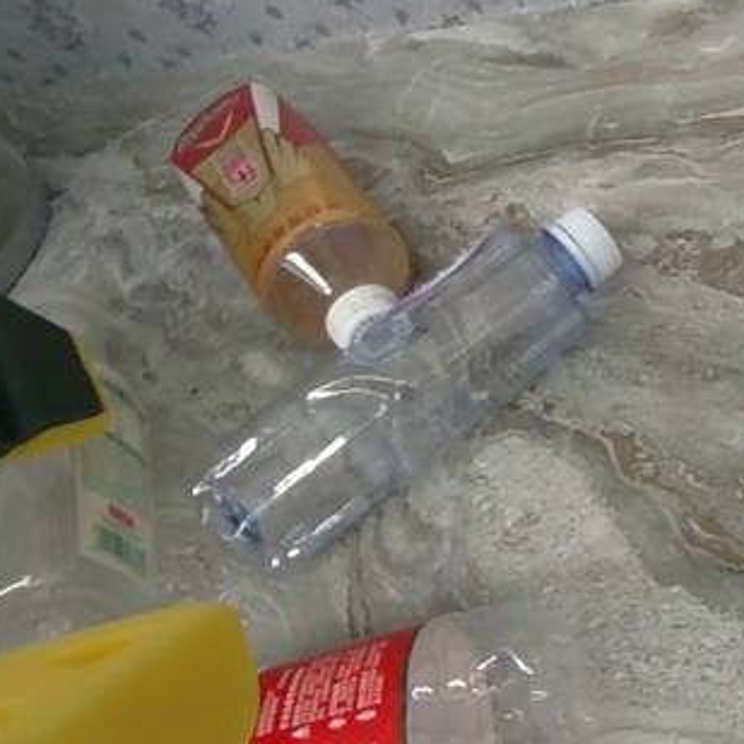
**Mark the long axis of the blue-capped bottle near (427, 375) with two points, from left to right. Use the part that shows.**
(225, 540) and (606, 229)

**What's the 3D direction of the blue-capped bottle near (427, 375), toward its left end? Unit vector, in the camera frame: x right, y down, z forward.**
x=-0.77, y=0.64, z=0.06

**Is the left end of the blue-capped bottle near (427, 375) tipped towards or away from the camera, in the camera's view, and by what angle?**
away by 1 degree

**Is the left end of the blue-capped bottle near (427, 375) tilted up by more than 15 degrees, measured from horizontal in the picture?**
no

